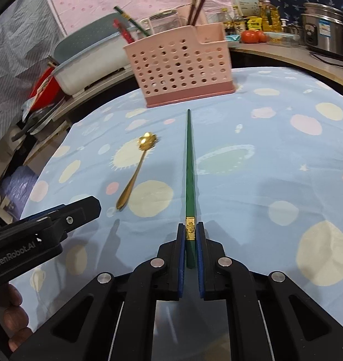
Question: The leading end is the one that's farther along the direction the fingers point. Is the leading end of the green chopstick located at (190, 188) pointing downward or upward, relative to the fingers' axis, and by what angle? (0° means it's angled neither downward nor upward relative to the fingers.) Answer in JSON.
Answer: {"direction": "up", "degrees": 33}

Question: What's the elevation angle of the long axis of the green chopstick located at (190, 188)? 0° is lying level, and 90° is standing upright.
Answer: 3°

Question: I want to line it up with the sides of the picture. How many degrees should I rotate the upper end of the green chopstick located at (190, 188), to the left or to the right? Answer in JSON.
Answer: {"turn": "right", "degrees": 1}

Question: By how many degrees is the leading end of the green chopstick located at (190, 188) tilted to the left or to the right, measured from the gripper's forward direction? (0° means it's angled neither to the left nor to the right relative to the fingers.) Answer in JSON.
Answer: {"direction": "left", "degrees": 1}

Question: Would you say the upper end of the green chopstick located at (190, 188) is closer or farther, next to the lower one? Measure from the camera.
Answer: farther

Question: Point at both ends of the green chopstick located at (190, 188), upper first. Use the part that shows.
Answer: (189, 109) and (191, 268)

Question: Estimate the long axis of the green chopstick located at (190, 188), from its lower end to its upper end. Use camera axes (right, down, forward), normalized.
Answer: [0.06, -0.72, 0.69]

